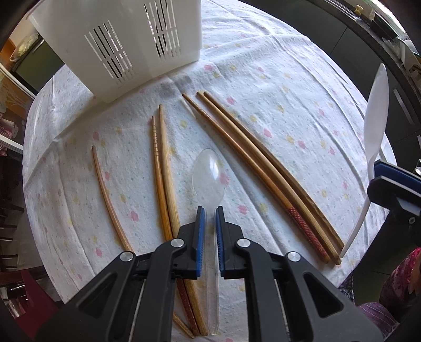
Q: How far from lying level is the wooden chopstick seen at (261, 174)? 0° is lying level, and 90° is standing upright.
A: 0°.
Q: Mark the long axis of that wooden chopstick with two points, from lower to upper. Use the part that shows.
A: (328, 261) and (182, 93)
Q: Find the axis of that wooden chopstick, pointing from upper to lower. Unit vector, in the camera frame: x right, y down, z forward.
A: [0.65, 0.74, -0.15]
